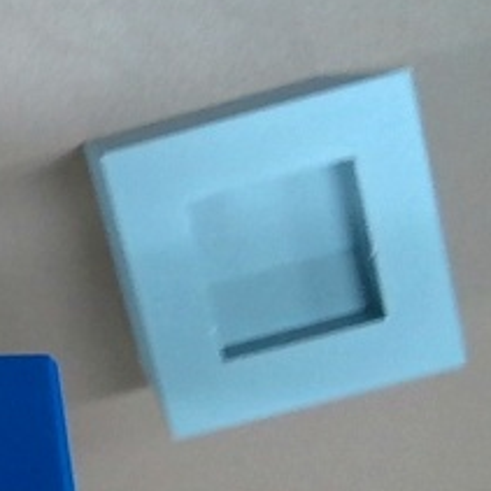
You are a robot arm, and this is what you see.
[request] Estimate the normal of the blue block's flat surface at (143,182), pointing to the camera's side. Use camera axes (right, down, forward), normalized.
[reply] (0.23, 0.18, -0.96)
